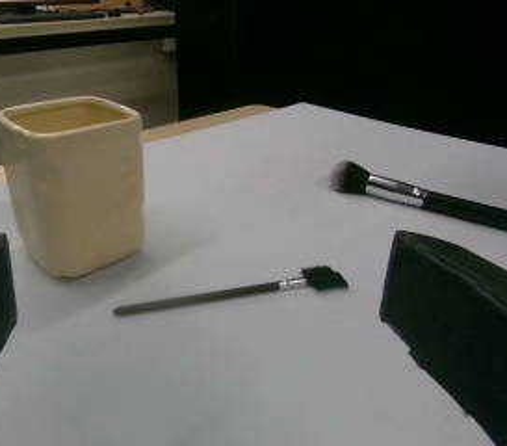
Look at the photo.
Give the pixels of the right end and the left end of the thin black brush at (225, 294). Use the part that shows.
(345, 273) and (113, 313)
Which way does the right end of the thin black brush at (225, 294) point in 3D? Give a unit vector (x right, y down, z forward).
(0.91, -0.13, 0.39)
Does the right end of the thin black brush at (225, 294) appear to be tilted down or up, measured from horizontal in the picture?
Up.
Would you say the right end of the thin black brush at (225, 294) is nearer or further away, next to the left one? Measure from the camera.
Further away.
